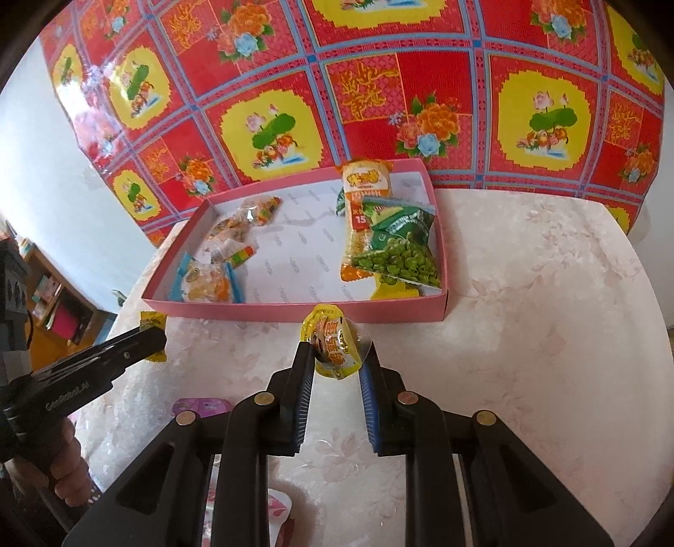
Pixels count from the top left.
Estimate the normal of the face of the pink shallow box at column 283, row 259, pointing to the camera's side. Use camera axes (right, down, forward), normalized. x=-0.24, y=-0.62, z=-0.75
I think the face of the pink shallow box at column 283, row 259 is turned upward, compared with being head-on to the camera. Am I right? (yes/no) Yes
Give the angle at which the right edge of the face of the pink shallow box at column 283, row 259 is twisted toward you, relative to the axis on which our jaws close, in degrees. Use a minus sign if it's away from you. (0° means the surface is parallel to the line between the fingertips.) 14
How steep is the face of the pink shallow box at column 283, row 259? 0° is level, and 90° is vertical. 0 degrees
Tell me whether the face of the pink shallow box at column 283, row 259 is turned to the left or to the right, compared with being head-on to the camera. To the left
